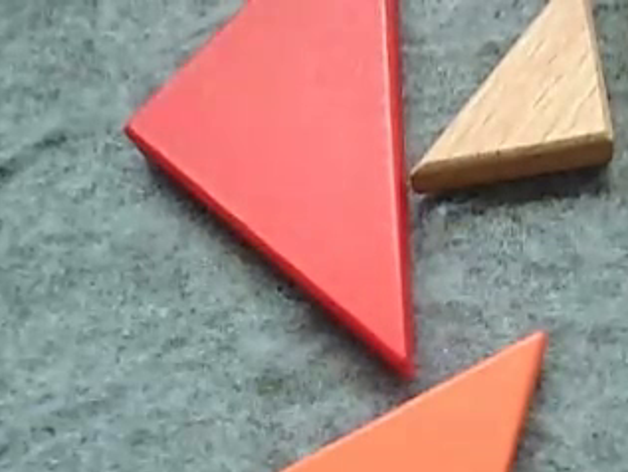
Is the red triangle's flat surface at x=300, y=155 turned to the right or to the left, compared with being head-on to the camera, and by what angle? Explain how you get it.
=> Normal (right, down, forward): x=-0.25, y=-0.46, z=-0.85
Result: 18 degrees left
